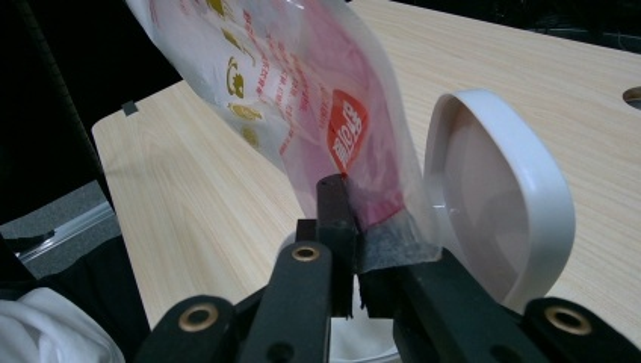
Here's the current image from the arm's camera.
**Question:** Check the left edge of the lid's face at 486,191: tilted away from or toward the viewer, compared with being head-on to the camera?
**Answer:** Away.

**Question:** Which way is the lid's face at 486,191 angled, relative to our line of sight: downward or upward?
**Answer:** Down.

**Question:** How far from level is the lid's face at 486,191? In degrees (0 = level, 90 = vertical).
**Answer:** 87 deg.

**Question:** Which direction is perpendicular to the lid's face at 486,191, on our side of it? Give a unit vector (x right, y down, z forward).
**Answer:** x=-0.98, y=0.17, z=0.01

